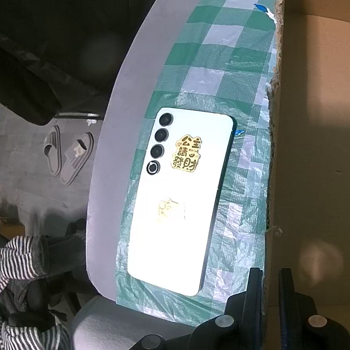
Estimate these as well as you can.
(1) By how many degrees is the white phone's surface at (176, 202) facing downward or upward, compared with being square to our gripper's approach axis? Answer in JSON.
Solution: {"direction": "up", "degrees": 11}
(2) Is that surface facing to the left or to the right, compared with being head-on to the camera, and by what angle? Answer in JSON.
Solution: {"direction": "left", "degrees": 21}
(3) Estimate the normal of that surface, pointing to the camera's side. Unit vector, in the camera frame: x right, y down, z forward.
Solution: (-0.37, -0.09, -0.93)
